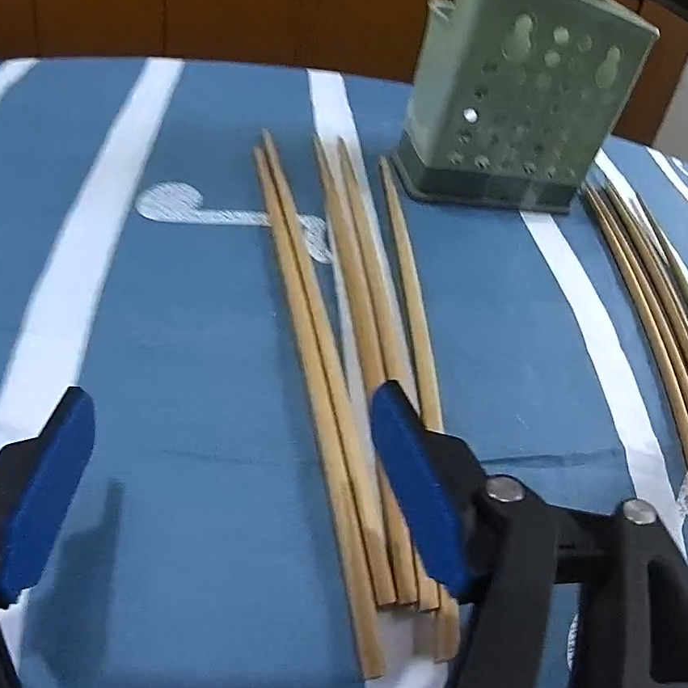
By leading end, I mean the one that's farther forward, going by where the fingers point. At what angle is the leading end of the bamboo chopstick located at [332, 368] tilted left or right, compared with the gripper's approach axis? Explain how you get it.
Ends: upper [265, 130]; lower [387, 605]
Axis, lower to upper (right, down, forward): x=-0.24, y=-0.80, z=0.55
Fingers: x=-0.22, y=-0.41, z=0.88
Result: Left by 6 deg
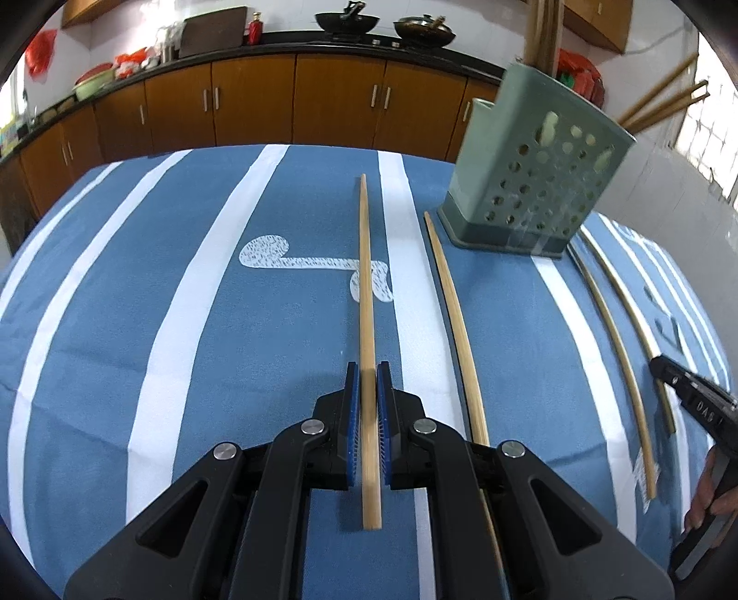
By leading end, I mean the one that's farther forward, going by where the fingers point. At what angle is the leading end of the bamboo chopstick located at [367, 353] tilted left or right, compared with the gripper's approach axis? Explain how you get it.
Ends: upper [362, 174]; lower [373, 529]
Axis, lower to upper (right, down, forward): x=-0.03, y=-0.76, z=0.65
Fingers: x=-0.01, y=-0.27, z=0.96
Result: Left by 2 deg
